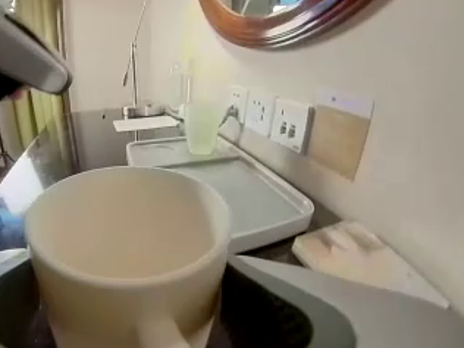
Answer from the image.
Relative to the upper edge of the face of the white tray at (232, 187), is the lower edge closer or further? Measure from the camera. closer
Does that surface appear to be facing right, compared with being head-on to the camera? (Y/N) Y
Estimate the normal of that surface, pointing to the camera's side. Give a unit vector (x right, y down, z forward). [0.16, -0.87, -0.47]
